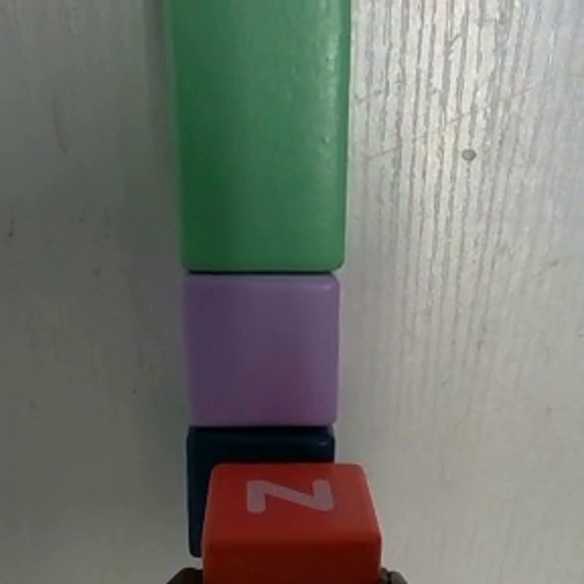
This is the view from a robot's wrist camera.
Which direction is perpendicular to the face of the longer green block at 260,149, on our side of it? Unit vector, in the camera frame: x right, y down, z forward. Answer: (0.02, 0.25, -0.97)
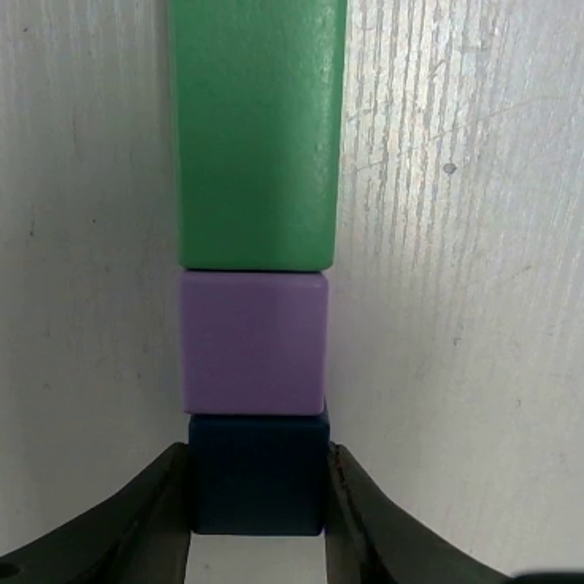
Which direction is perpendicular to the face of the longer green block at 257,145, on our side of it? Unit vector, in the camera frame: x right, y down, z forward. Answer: (0.02, 0.24, -0.97)
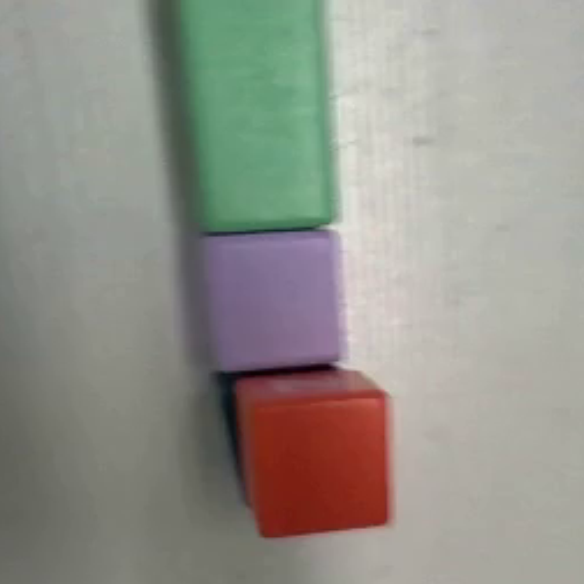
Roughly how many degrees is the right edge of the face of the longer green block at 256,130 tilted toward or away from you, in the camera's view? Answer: Away by 6°
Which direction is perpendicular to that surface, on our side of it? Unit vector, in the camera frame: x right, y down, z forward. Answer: (0.14, 0.10, -0.99)
